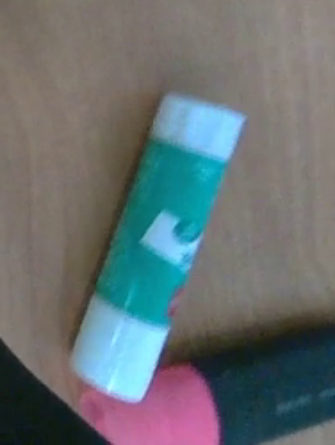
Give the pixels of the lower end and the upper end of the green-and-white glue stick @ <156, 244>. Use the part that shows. <103, 391> and <206, 102>
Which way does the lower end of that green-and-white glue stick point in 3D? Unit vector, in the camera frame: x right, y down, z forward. (-0.35, 0.93, 0.10)
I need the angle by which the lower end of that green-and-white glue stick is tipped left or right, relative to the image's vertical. left by 20°
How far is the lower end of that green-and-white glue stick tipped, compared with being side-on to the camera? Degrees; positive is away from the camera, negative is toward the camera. 8
